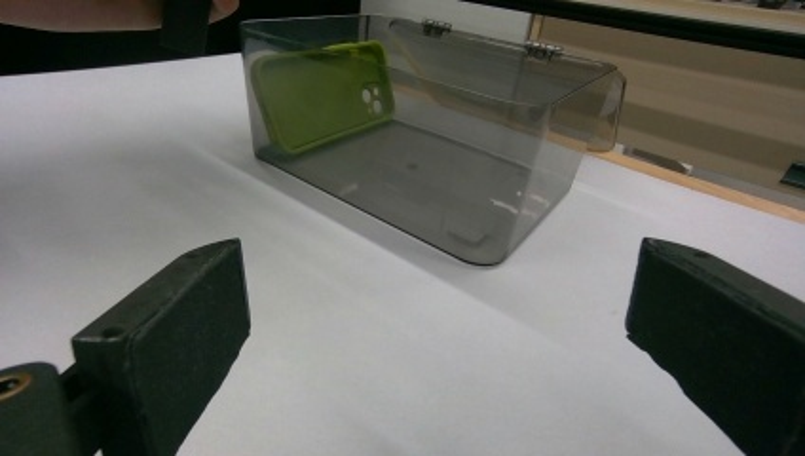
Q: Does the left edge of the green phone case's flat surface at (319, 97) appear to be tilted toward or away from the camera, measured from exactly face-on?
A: away
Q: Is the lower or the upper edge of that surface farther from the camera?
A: lower
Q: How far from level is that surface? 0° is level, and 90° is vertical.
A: 89 degrees
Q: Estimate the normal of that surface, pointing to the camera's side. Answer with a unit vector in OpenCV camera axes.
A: [-0.59, 0.41, -0.70]
